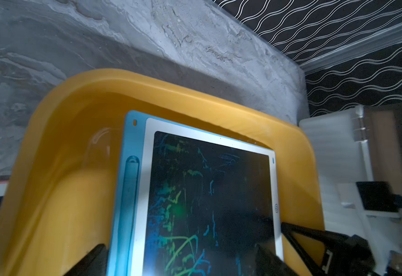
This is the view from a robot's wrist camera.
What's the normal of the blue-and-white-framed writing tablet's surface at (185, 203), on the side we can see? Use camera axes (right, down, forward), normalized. (0.64, -0.10, -0.76)
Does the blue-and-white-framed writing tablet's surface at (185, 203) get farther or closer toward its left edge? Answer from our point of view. closer
